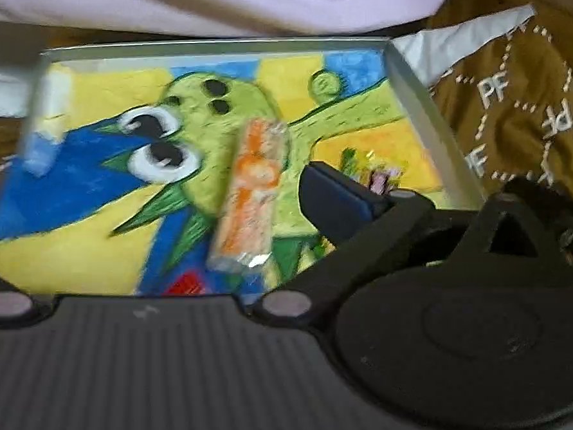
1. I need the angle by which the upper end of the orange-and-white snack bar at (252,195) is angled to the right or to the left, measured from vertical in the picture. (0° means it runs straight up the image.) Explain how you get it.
Ends: upper (268,115); lower (234,274)
Result: 12 deg to the right
